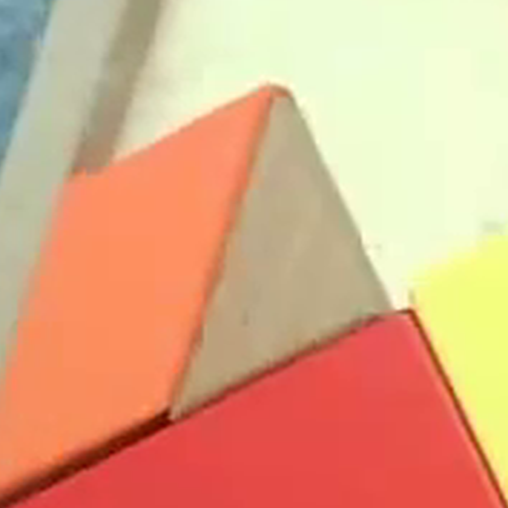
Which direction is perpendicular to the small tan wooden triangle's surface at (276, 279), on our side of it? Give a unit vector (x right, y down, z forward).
x=-0.43, y=-0.16, z=-0.89

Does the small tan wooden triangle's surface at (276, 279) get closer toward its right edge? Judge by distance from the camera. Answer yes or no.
Yes.

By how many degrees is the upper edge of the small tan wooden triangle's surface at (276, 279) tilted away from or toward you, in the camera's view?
Away from me by 9°.

